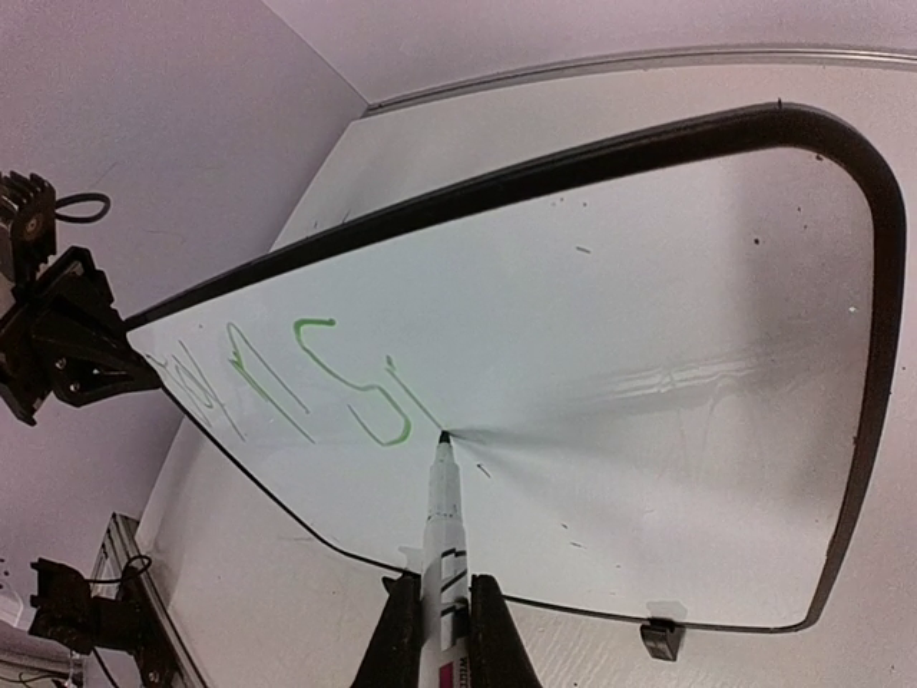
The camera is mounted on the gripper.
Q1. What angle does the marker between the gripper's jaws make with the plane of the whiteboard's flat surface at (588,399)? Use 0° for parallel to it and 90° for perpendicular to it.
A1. 52 degrees.

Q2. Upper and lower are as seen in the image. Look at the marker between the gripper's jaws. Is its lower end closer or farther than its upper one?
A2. Closer.

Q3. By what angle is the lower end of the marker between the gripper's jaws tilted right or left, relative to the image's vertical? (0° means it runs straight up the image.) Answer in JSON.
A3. {"direction": "right", "degrees": 1}

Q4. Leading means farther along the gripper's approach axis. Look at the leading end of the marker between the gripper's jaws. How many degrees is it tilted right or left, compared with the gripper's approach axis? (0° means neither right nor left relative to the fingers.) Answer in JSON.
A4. {"direction": "left", "degrees": 1}

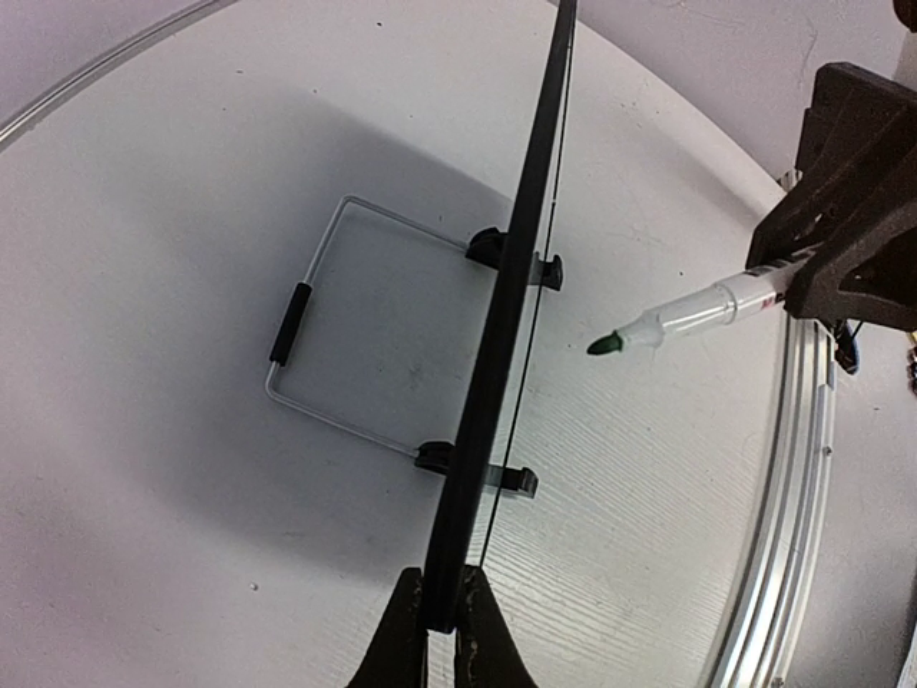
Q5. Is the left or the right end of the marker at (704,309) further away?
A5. Right.

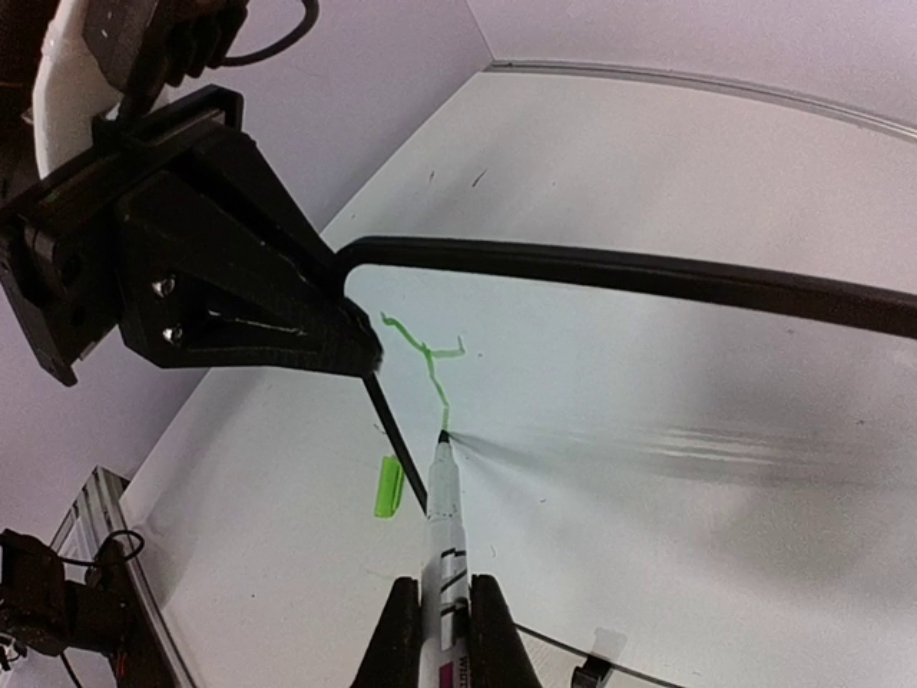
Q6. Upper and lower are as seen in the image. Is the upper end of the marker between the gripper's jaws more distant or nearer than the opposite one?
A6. More distant.

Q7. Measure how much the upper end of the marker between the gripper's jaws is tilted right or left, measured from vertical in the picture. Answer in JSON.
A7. {"direction": "none", "degrees": 0}

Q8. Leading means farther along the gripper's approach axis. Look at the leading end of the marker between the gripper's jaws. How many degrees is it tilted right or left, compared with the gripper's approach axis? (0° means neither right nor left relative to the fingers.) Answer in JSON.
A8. {"direction": "none", "degrees": 0}

